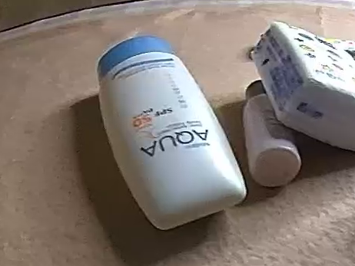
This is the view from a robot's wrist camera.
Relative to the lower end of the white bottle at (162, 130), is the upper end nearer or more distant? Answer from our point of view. more distant
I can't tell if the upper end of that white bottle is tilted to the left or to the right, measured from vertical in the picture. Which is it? left
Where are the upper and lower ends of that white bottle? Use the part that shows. (126, 38) and (204, 222)
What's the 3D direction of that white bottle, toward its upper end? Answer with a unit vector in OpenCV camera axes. (-0.30, -0.58, 0.76)
